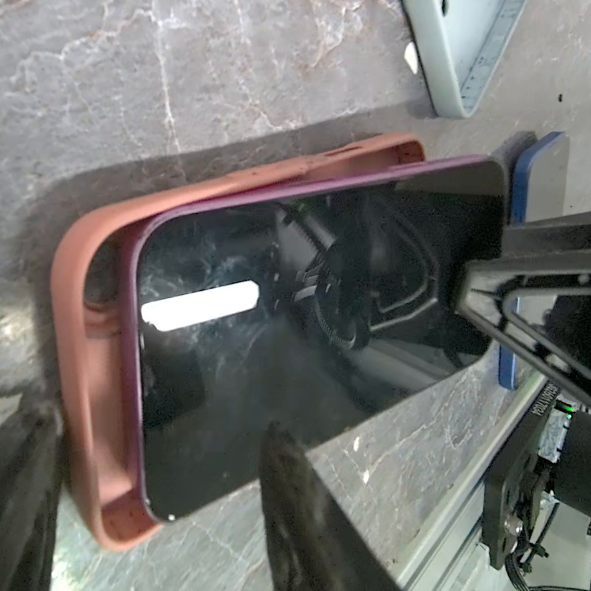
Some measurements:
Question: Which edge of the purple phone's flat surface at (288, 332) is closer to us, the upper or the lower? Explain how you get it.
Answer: Normal (right, down, forward): [0.71, 0.30, -0.64]
Result: Upper.

